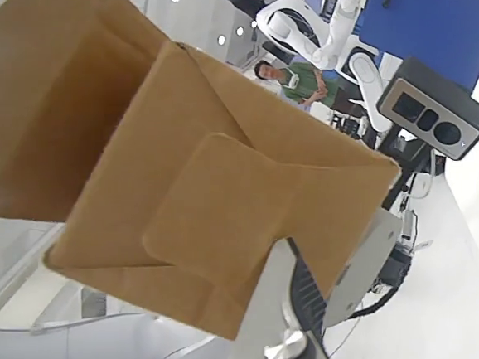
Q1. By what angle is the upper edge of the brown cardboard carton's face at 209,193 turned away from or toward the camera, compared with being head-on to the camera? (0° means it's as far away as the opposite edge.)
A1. 6 degrees toward

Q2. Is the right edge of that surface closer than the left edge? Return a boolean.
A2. true

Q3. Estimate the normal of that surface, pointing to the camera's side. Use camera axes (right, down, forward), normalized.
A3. (-0.16, 0.07, -0.98)

